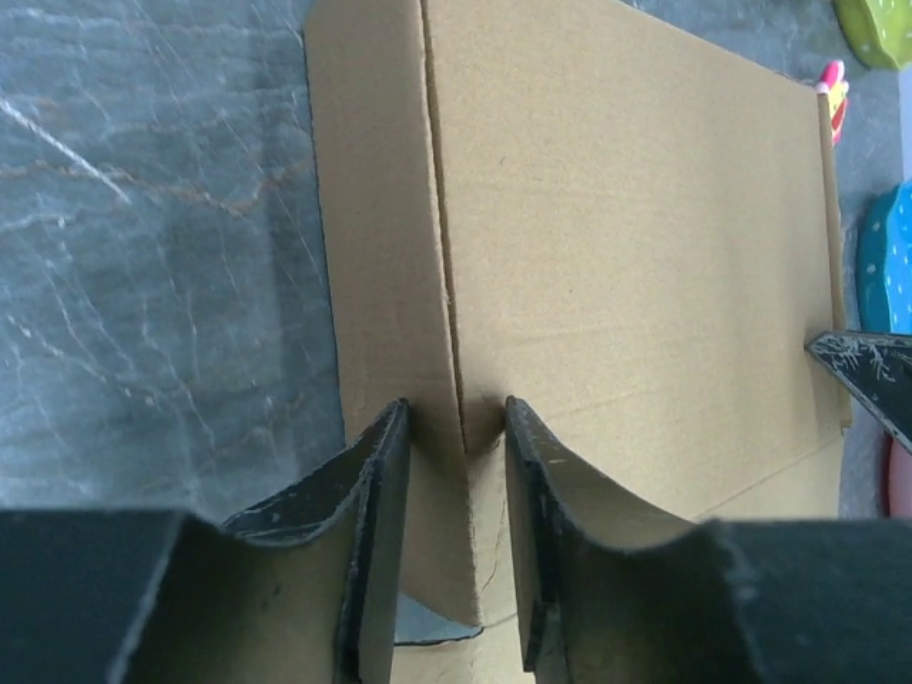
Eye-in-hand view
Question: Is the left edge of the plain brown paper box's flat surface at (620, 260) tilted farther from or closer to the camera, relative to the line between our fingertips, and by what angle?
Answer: 38° closer

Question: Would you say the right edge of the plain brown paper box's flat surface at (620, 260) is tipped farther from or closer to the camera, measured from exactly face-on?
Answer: farther

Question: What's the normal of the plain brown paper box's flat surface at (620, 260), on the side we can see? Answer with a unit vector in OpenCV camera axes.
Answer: x=0.60, y=-0.03, z=-0.80

